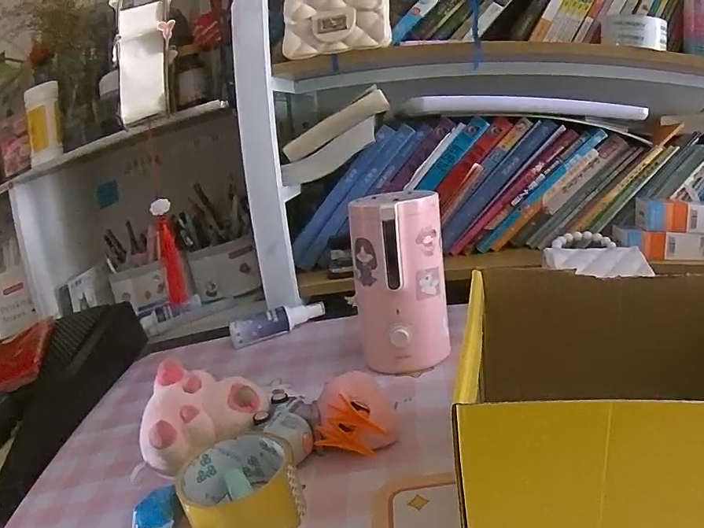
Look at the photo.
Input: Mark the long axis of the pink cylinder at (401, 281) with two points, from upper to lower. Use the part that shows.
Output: (397, 191) and (407, 372)
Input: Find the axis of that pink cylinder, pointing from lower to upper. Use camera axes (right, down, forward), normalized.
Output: x=-0.11, y=-0.97, z=-0.23
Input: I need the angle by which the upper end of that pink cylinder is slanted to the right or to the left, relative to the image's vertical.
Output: to the left by 3 degrees
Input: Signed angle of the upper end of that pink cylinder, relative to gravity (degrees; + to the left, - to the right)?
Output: -2
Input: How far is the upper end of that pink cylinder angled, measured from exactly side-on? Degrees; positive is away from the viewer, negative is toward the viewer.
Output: -16
